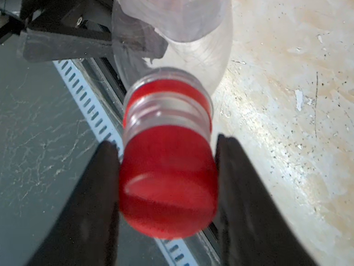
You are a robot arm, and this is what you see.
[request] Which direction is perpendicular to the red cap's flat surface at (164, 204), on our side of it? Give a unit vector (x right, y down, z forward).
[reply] x=0.04, y=0.70, z=-0.71
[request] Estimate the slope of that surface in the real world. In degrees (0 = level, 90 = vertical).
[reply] 35°.
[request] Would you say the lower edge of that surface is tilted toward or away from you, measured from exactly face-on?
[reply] Away.
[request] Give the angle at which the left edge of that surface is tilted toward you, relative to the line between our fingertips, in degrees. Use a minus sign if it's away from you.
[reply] 1
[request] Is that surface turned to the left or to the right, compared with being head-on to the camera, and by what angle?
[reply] Right by 1°.
